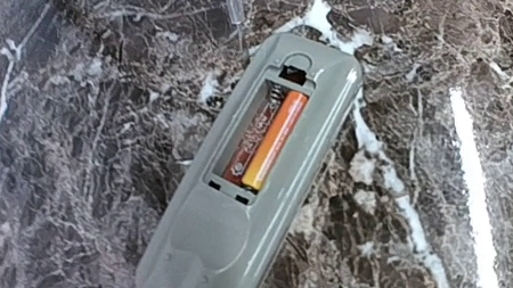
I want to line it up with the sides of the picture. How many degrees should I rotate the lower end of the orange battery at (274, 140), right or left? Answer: Turn it 27° right
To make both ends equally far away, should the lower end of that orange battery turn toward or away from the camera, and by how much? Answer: Turn it 13° away from the camera
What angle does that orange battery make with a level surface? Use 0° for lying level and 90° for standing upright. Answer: 0°
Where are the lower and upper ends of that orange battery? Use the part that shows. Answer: (249, 188) and (299, 92)
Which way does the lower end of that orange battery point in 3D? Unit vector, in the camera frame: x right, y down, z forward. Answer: (-0.46, 0.87, -0.20)
